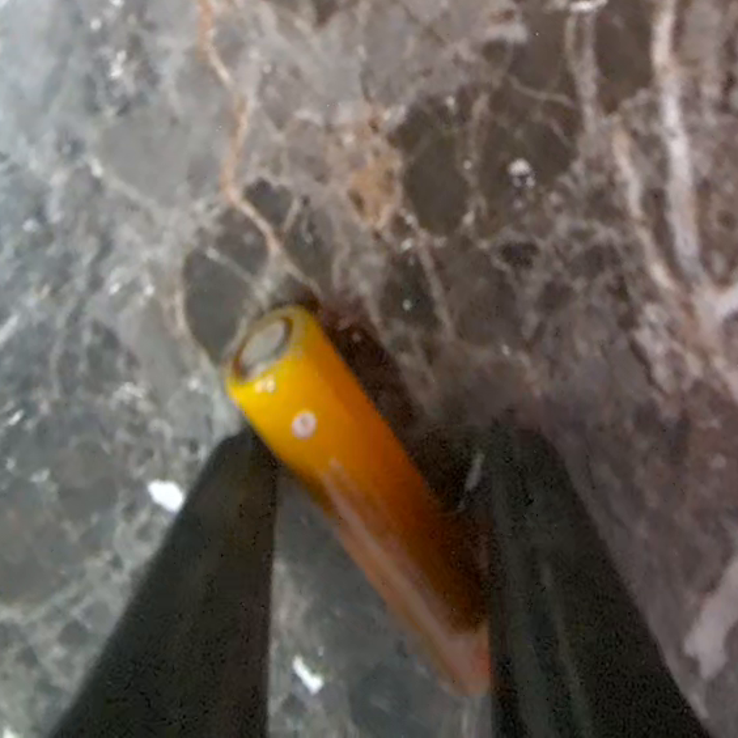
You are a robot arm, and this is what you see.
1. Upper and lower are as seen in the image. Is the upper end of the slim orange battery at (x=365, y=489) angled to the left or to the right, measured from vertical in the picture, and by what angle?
35 degrees left.
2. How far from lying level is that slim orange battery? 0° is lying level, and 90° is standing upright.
7 degrees.
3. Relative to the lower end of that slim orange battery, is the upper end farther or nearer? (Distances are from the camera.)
Nearer.
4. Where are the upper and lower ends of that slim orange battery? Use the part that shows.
(x=252, y=324) and (x=497, y=680)
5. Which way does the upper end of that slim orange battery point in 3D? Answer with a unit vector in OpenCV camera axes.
(-0.56, -0.72, -0.42)
